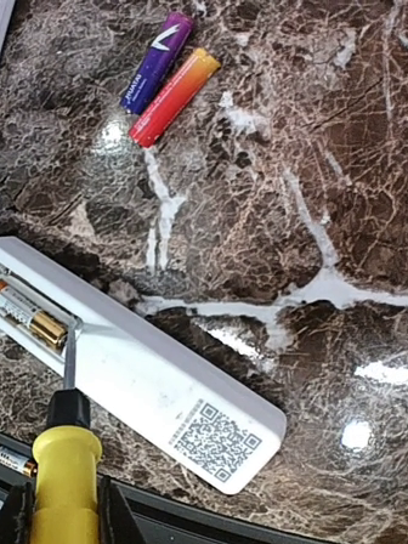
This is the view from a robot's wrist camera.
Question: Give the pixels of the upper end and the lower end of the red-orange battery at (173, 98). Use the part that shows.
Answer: (209, 54) and (137, 142)

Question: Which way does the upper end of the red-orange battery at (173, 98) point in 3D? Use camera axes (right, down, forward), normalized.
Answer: (0.69, -0.66, -0.30)

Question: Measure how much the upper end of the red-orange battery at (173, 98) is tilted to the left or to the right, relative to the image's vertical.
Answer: to the right by 39°

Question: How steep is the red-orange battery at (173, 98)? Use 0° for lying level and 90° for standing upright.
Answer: 1°

